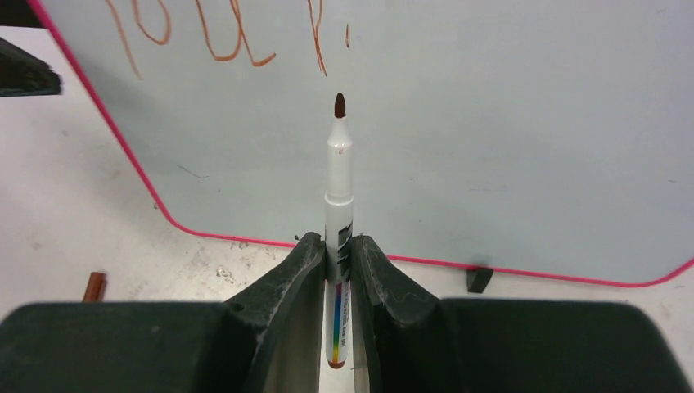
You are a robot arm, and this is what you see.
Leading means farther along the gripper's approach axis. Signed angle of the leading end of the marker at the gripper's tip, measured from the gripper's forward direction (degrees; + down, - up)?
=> -65
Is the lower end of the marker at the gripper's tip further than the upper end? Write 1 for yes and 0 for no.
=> 1
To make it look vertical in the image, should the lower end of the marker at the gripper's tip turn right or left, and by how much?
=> Turn it 1° right
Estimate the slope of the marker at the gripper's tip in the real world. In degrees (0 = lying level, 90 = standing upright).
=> 36°
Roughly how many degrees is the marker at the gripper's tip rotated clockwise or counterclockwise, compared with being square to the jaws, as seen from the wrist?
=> 1° clockwise
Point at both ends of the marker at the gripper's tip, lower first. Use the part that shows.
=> <336, 368> and <340, 92>
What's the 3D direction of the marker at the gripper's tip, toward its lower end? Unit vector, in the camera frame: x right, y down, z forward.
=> (-0.02, 0.90, 0.42)
